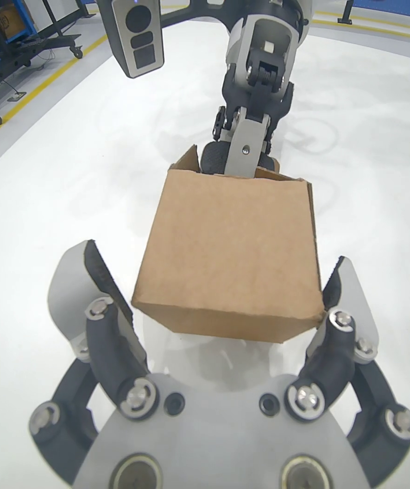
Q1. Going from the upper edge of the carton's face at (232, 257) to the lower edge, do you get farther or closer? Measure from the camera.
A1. Closer

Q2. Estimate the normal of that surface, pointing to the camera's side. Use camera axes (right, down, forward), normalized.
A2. [-0.07, -0.51, -0.85]

